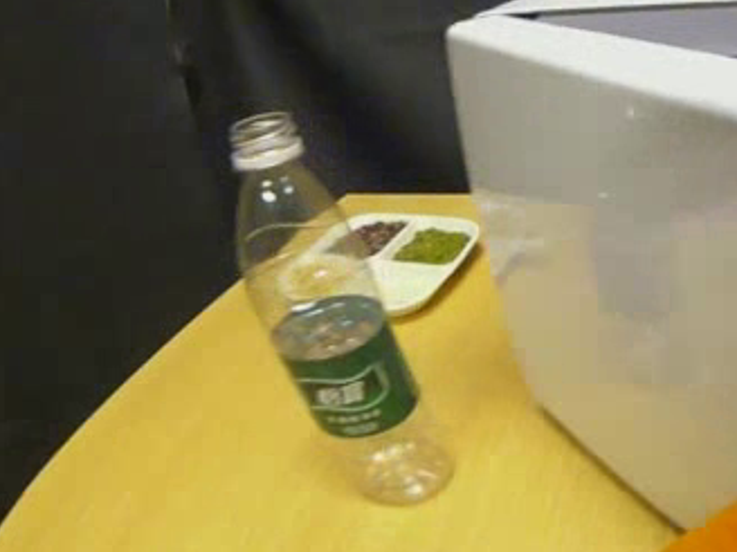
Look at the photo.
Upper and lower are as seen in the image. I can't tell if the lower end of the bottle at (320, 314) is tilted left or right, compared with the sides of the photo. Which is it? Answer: Right
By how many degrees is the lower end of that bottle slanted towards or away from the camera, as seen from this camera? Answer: Away by 21°
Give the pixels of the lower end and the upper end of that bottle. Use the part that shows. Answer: (419, 503) and (256, 114)
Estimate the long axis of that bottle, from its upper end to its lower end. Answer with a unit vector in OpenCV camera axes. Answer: x=0.29, y=0.91, z=0.30
